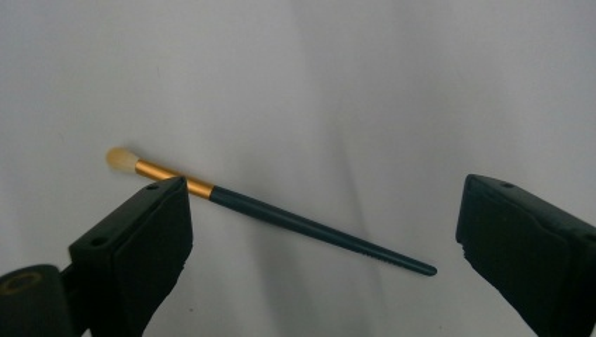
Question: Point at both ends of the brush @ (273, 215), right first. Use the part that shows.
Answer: (435, 274) and (107, 153)

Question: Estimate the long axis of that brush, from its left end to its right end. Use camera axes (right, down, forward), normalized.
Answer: [0.93, 0.36, 0.07]

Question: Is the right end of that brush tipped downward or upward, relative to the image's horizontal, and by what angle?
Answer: down by 20°

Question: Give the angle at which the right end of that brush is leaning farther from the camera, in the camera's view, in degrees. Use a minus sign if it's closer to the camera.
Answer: 4

